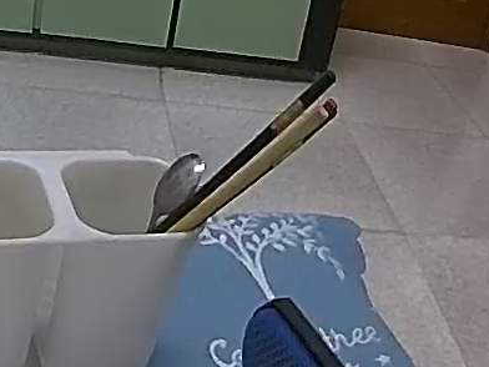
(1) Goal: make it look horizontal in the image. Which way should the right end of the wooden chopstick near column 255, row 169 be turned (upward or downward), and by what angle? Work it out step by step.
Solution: Ends: right column 335, row 101; left column 174, row 234
Result: turn it downward by 39 degrees
